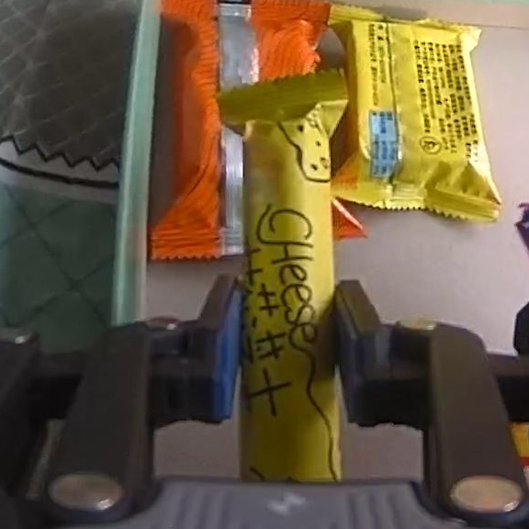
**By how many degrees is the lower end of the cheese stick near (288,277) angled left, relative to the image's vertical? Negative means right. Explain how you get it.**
Ends: lower (285,483); upper (291,70)
Result: 1

